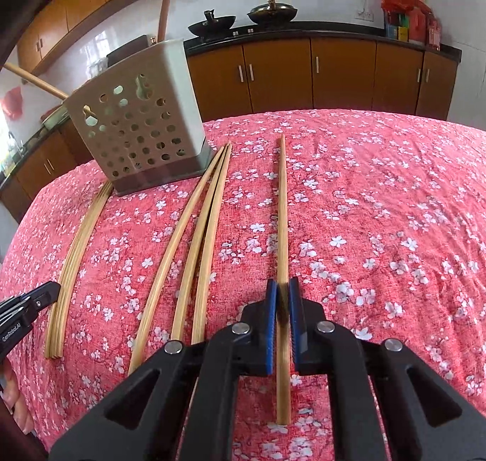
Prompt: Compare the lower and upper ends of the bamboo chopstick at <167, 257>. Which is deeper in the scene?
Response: The upper end

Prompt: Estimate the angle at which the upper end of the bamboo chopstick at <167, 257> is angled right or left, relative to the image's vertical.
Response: 21° right

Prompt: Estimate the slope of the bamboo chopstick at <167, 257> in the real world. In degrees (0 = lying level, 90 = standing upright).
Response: 0°

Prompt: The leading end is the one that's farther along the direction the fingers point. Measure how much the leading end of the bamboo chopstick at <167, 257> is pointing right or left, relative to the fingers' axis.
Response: 7° right

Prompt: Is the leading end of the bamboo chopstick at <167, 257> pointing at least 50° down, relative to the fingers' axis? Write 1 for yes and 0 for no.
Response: 0

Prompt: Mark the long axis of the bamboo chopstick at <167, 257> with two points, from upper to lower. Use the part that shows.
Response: <223, 145> and <133, 376>

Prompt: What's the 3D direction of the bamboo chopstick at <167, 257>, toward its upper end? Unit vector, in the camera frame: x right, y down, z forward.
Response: [0.21, -0.78, 0.59]

